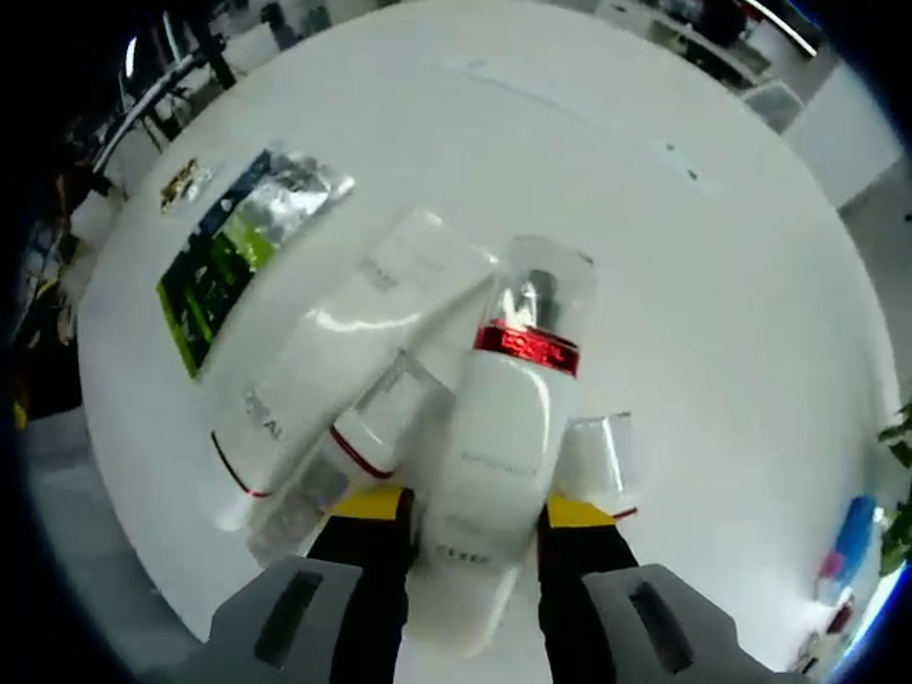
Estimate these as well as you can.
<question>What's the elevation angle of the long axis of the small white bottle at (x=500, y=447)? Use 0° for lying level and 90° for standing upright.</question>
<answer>6 deg</answer>
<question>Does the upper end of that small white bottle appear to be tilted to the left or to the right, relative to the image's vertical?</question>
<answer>right</answer>
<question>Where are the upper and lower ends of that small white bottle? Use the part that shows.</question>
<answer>(x=541, y=238) and (x=445, y=648)</answer>
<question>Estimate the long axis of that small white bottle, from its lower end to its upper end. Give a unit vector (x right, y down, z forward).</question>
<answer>[0.25, -0.91, 0.32]</answer>
